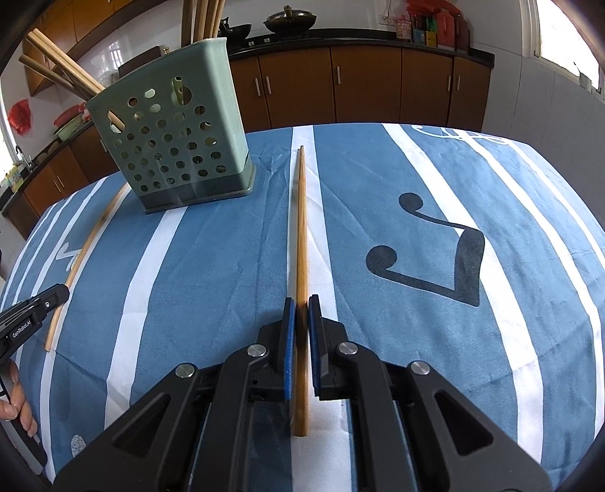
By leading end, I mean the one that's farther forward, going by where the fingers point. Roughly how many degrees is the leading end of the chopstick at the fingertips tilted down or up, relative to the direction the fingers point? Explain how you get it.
Ends: upper (302, 146); lower (301, 436)
Axis, lower to upper (right, down, forward): [0.00, -0.77, 0.64]
Fingers: [0.00, -0.26, 0.97]
Result: 35 deg up
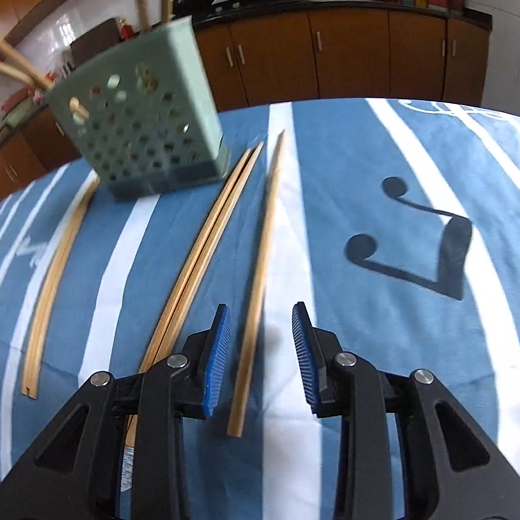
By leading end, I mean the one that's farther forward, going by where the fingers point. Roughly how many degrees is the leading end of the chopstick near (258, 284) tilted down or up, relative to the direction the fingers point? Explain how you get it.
Ends: upper (282, 130); lower (234, 436)
Axis, lower to upper (right, down, forward): [0.13, -0.84, 0.53]
Fingers: [0.01, -0.31, 0.95]
Result: 40 deg up
